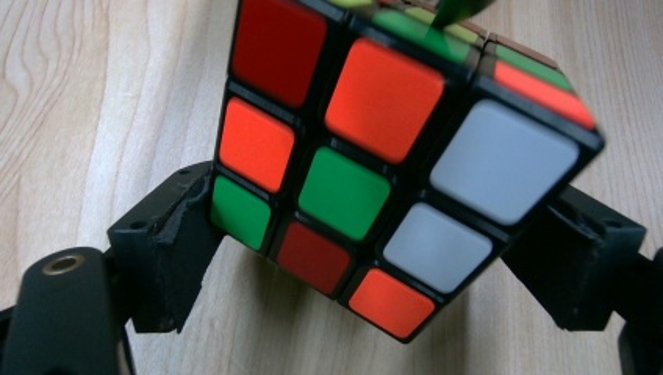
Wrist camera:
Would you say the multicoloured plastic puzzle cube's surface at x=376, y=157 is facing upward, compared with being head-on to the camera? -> nope
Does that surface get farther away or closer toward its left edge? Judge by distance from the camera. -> farther away
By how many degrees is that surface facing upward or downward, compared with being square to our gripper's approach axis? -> 13° down
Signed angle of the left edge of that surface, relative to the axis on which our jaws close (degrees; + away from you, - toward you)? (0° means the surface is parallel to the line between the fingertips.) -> 23
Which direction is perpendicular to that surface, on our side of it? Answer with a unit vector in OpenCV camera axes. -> [-0.40, 0.47, -0.79]
